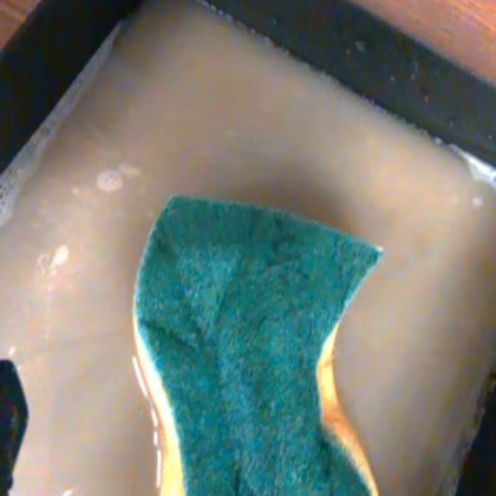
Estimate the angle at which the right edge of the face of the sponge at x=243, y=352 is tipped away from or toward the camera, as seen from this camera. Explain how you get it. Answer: Normal (right, down, forward): (0.06, -0.10, -0.99)
Result: 3 degrees away
